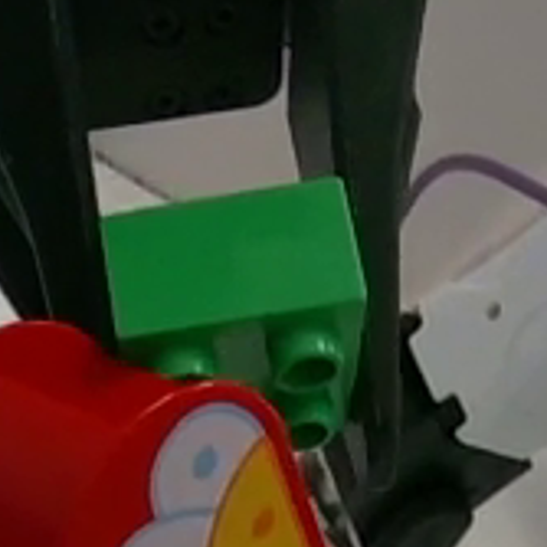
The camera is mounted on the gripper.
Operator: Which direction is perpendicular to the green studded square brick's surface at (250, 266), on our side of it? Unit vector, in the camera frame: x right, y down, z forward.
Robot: x=-0.01, y=-0.55, z=-0.83
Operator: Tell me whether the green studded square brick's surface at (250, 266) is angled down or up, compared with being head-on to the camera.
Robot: up
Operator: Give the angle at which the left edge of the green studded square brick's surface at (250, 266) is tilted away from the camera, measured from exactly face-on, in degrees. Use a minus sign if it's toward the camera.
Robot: 1
